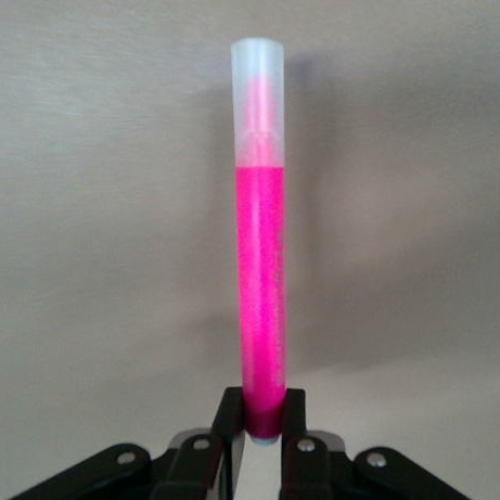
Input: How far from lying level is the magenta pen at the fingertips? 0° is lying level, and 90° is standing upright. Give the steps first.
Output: Ends: lower 267,443; upper 254,38
Axis, upper to lower (right, down, forward): (0.04, 0.99, 0.16)
Up: (-0.09, 0.34, -0.94)
Result: 11 degrees.
